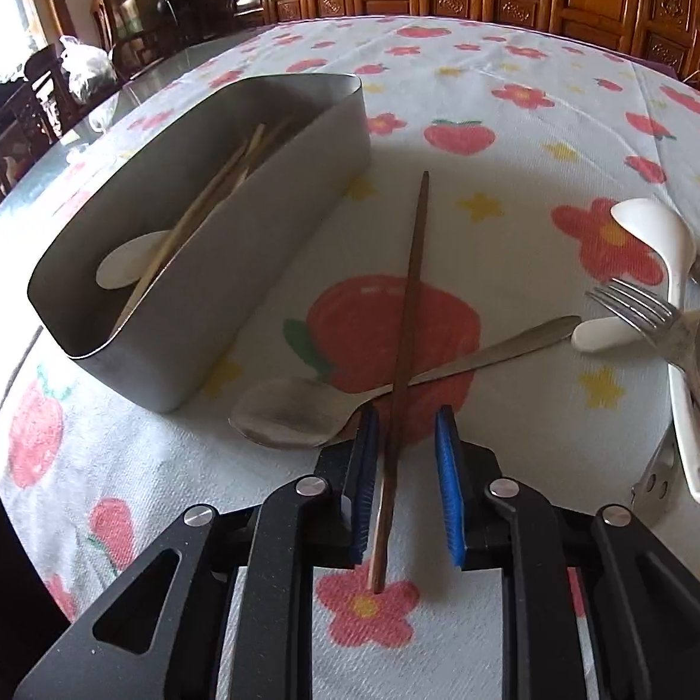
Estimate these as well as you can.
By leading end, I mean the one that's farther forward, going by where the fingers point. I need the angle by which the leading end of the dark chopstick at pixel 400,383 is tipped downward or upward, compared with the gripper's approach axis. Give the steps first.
Ends: upper 426,171; lower 375,593
Axis, lower to upper (right, down, forward): [0.18, -0.88, 0.44]
Fingers: [0.14, -0.32, 0.94]
Result: 44° upward
